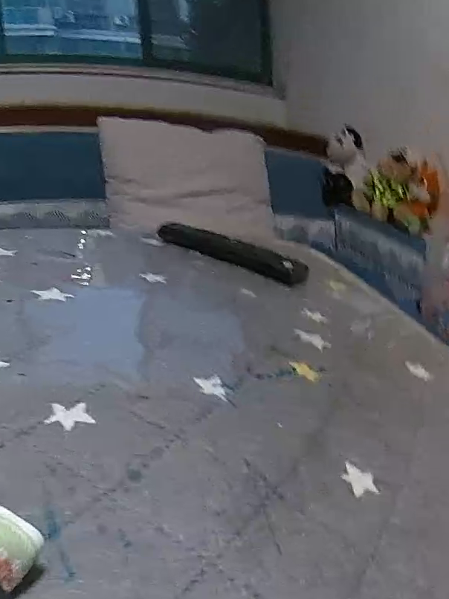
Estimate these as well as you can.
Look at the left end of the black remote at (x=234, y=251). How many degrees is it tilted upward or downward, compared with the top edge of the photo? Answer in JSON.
{"direction": "up", "degrees": 18}
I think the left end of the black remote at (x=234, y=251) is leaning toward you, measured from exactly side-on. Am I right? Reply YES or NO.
NO
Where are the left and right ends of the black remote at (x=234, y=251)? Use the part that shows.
(x=159, y=228) and (x=307, y=278)
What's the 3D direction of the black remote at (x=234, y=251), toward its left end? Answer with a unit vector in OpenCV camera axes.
x=-0.82, y=-0.29, z=0.49
